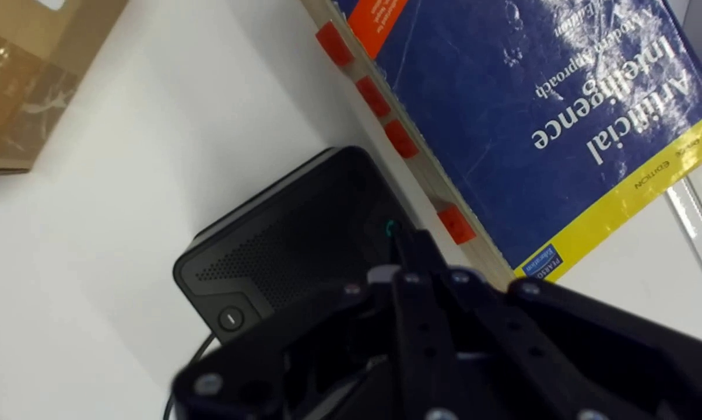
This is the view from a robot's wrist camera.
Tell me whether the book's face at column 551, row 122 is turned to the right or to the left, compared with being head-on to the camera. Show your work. Normal (right, down, forward): x=0.19, y=0.09, z=-0.98
Result: to the right
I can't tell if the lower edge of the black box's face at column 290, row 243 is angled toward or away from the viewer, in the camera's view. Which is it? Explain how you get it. Normal (right, down, forward): x=0.19, y=0.07, z=-0.98
Result: away from the viewer
